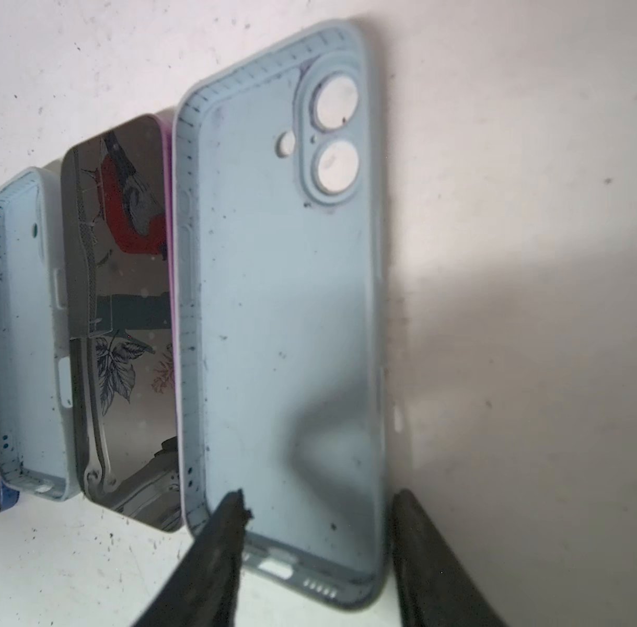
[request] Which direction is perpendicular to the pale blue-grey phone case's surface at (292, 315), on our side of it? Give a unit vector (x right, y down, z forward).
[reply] (-0.47, 0.03, -0.88)
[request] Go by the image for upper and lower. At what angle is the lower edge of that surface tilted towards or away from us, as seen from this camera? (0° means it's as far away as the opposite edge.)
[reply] away by 2°
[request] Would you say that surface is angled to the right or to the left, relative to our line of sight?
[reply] left
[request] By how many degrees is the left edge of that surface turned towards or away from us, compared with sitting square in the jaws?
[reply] away by 28°
